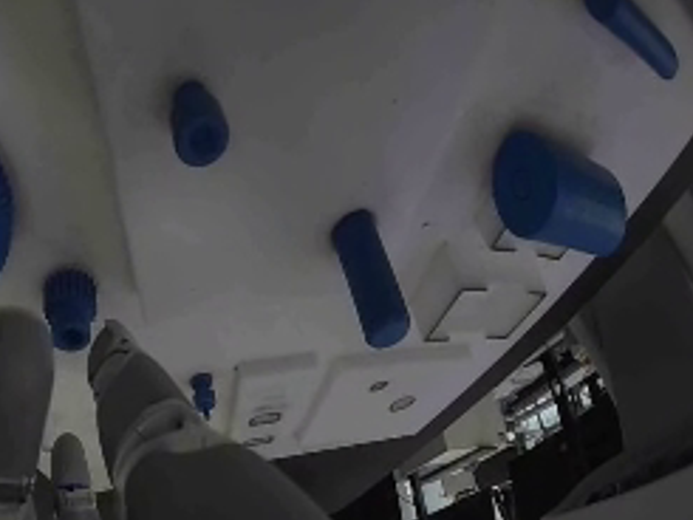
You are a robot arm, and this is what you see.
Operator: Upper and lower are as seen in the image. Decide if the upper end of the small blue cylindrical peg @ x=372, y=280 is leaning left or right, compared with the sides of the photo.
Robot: Left
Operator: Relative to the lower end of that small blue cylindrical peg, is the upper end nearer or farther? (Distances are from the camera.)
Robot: Farther
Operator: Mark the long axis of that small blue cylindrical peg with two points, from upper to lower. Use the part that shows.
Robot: x=347, y=216 and x=393, y=345
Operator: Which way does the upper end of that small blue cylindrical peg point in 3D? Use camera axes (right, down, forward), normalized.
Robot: [-0.34, -0.78, 0.52]
